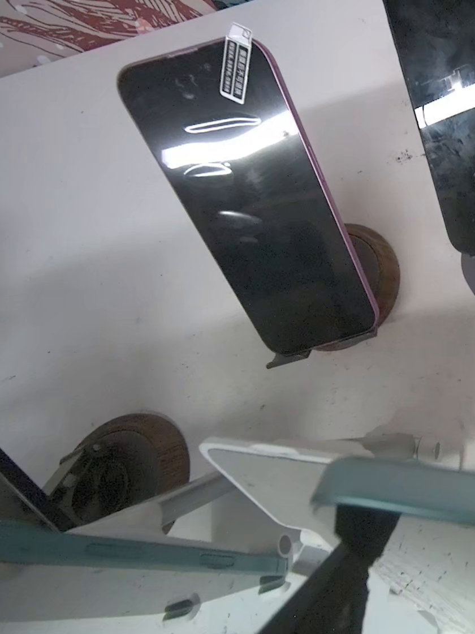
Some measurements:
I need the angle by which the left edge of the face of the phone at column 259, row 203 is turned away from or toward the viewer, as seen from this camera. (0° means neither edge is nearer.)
25 degrees away
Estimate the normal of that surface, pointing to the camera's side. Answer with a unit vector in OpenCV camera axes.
[-0.43, 0.40, -0.81]
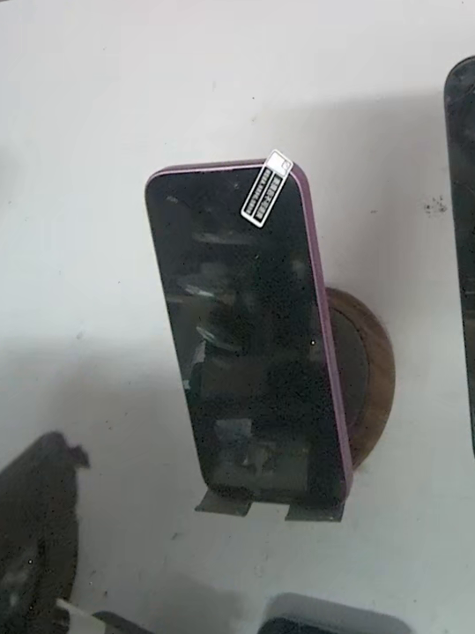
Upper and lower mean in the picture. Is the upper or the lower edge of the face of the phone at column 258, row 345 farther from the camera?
Lower
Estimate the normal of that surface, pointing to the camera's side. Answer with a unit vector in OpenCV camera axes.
[-0.43, 0.47, -0.77]
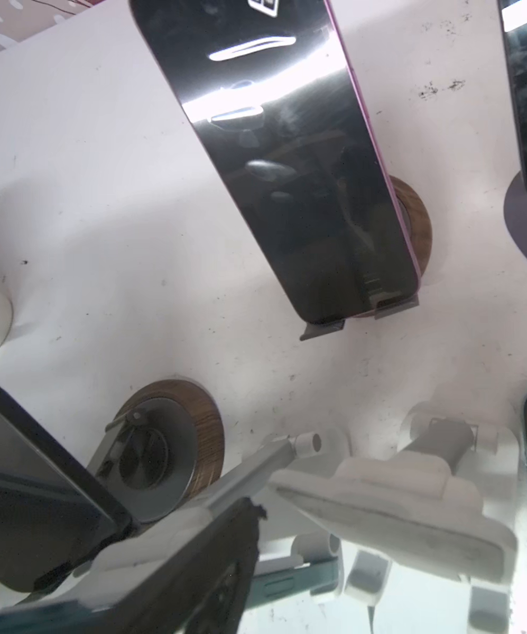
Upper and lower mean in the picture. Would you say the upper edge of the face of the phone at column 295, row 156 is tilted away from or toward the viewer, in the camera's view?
Toward
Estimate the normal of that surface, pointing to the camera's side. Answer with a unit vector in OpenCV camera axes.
[-0.35, 0.53, -0.77]
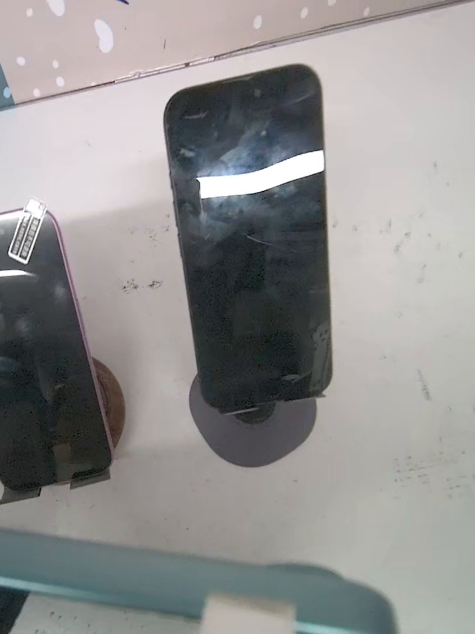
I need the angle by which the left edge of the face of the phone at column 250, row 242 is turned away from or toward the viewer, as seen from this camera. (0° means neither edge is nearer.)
9 degrees toward
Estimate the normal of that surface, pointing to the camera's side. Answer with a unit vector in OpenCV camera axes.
[0.12, 0.22, -0.97]
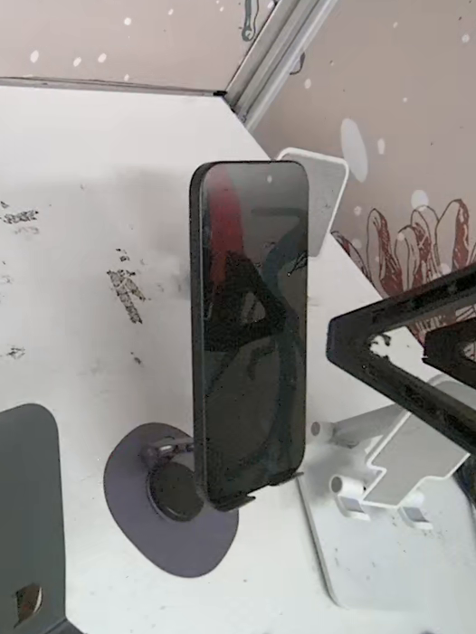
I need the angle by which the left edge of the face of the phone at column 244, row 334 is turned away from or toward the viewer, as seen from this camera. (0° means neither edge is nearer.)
48 degrees toward
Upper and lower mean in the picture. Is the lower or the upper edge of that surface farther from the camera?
Lower
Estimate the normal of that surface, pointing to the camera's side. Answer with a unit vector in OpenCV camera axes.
[0.72, 0.13, -0.68]
